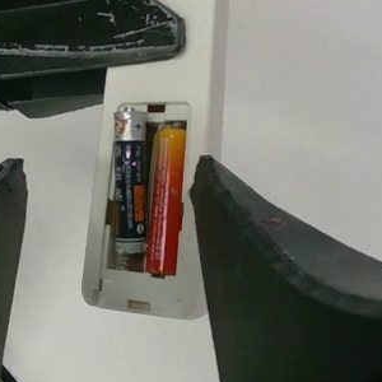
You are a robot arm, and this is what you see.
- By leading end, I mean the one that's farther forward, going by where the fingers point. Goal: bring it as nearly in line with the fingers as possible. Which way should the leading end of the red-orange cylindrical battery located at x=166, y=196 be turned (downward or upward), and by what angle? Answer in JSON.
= {"turn": "down", "degrees": 27}
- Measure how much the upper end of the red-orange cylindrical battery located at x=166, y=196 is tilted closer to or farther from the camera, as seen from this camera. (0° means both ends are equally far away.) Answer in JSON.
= {"direction": "farther", "degrees": 4}
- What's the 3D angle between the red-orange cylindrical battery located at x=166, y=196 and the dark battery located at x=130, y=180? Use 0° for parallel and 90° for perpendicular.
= 4°
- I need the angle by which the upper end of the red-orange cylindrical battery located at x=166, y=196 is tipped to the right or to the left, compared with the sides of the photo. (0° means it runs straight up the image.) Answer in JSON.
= {"direction": "right", "degrees": 3}
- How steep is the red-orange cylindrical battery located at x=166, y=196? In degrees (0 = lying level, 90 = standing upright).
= 15°
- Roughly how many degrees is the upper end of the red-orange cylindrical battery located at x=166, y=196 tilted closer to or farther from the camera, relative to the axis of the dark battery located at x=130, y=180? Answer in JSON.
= {"direction": "farther", "degrees": 1}
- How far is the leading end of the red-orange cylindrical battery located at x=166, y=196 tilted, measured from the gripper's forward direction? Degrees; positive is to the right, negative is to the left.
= 5
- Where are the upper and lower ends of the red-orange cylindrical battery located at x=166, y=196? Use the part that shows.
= x=170, y=121 and x=162, y=275
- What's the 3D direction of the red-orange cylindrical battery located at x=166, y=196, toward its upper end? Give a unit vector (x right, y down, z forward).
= x=0.05, y=-1.00, z=0.08
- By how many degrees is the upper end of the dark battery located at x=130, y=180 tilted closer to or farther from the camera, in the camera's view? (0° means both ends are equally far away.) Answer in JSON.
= {"direction": "farther", "degrees": 4}
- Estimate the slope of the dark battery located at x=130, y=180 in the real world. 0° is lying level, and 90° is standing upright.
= 18°
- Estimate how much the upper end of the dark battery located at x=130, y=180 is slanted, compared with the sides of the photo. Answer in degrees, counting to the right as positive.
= 0
